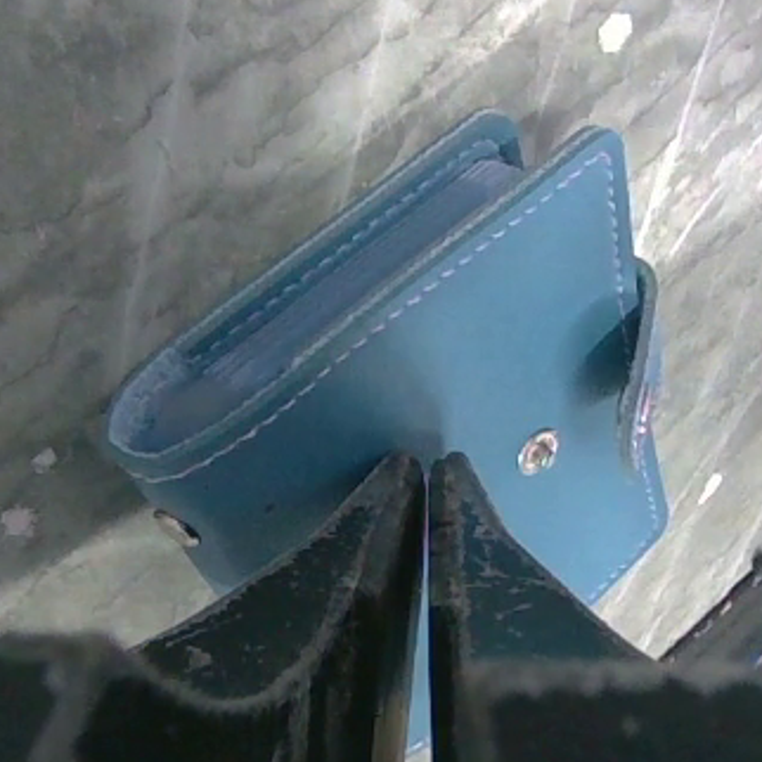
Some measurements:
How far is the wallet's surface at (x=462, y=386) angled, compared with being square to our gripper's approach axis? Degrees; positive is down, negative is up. -15
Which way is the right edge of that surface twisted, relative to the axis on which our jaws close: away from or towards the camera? Away.
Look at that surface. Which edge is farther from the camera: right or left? Right.
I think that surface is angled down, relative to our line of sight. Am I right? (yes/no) Yes.
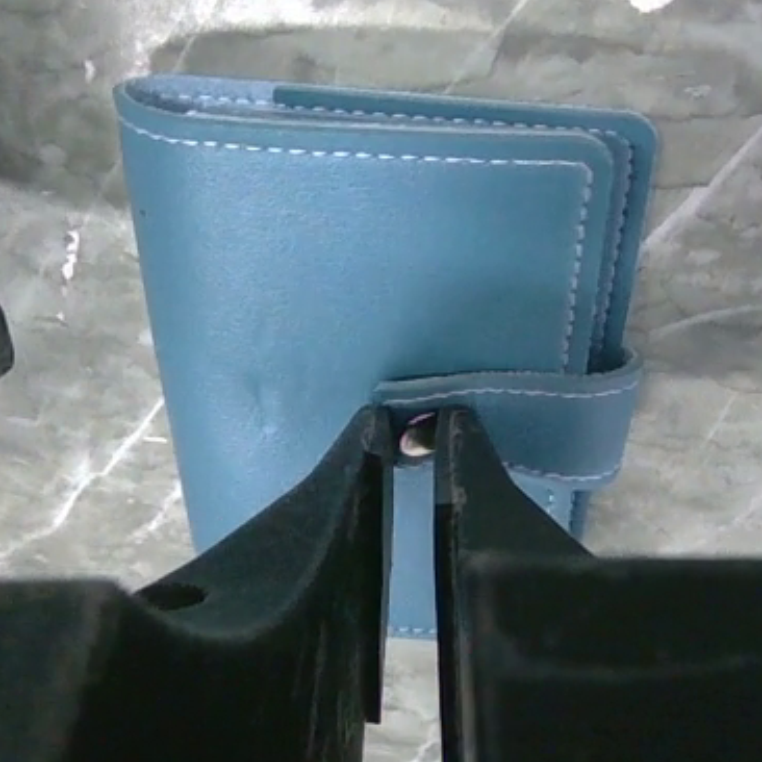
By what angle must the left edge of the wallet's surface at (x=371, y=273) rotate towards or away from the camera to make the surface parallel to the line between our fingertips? Turn it 7° towards the camera.
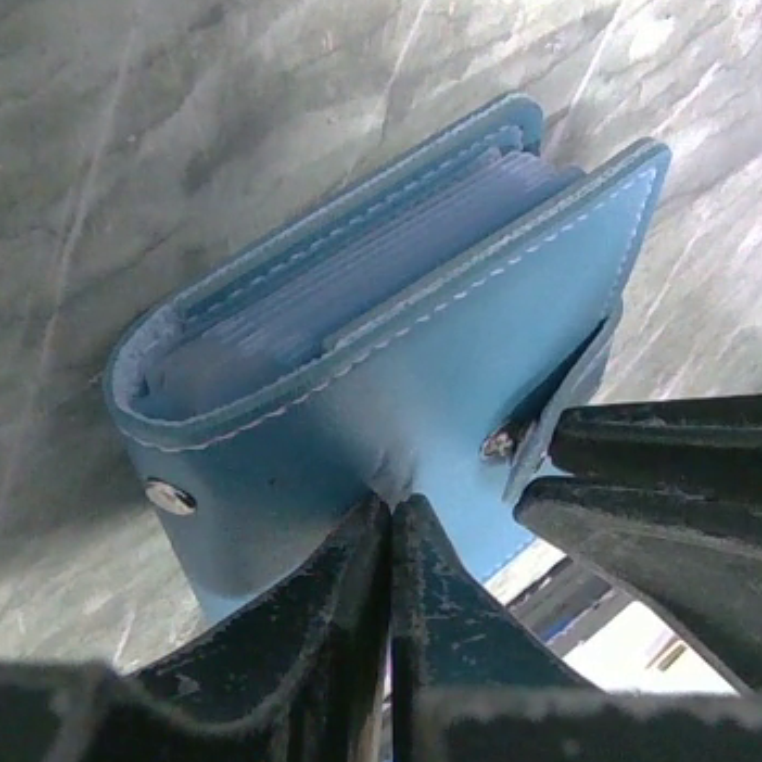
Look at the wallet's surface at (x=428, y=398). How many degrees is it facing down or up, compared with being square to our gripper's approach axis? 5° down.
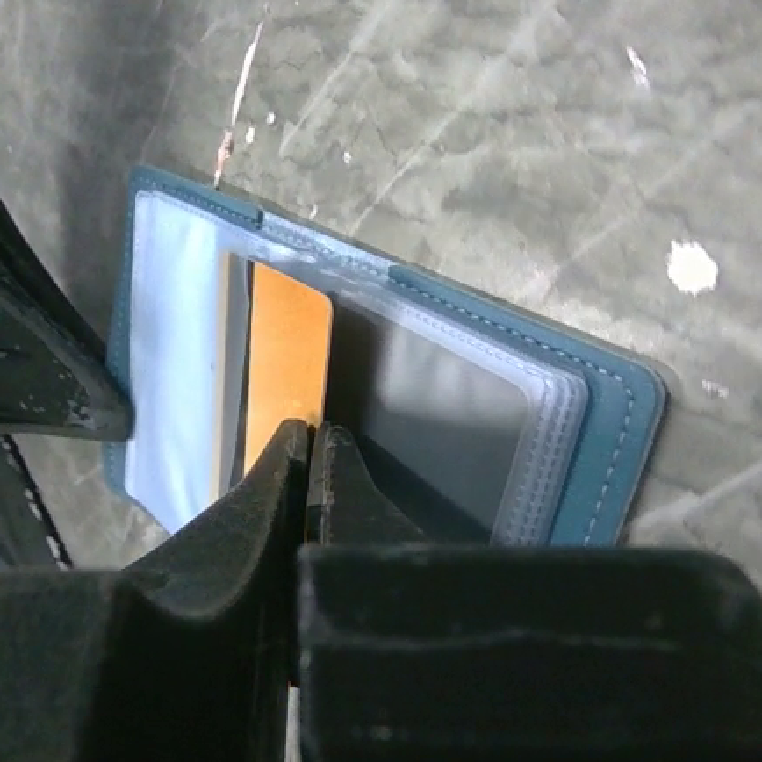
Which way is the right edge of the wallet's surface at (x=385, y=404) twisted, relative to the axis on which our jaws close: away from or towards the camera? Towards.
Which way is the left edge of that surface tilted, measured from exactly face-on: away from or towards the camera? Away.
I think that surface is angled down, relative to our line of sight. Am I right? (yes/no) Yes.
